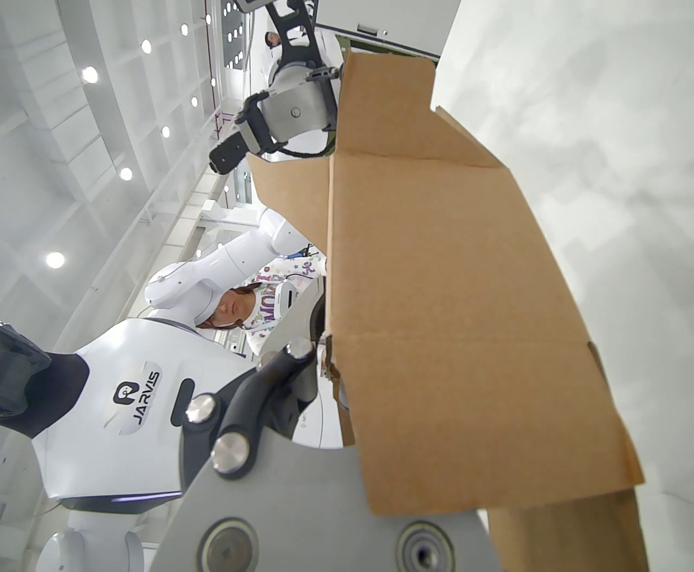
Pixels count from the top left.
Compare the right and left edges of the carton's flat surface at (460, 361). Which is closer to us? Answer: Left
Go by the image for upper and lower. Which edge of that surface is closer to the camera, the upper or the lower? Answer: Lower
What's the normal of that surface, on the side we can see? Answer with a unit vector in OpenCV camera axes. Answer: [0.10, -0.50, -0.86]
